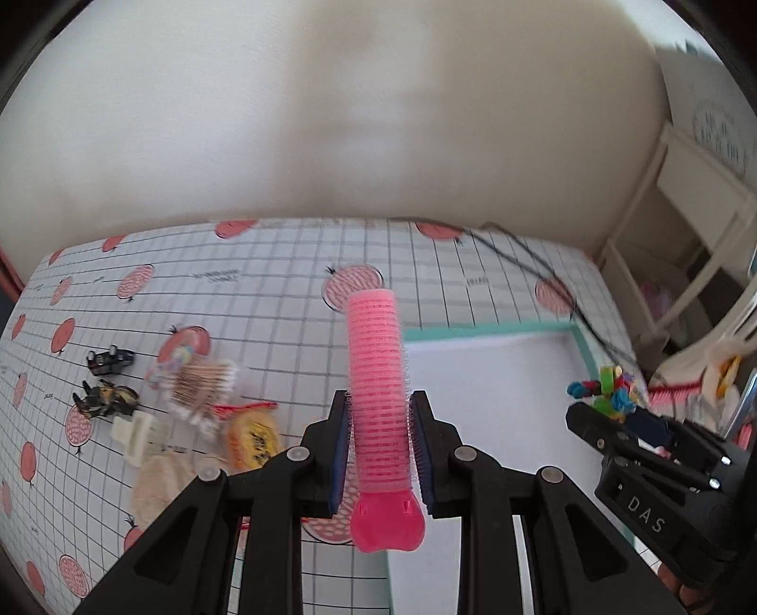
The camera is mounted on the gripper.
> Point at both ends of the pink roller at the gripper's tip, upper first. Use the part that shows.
<370, 289> and <390, 552>
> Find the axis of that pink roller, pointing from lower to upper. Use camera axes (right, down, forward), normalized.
(-0.07, -0.92, 0.40)
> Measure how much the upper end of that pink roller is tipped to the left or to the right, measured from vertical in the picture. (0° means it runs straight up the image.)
4° left
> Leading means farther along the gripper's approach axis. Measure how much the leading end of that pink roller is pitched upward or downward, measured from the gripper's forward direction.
55° up
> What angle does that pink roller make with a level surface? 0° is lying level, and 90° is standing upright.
14°
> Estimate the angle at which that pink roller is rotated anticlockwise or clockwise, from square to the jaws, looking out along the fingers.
5° anticlockwise
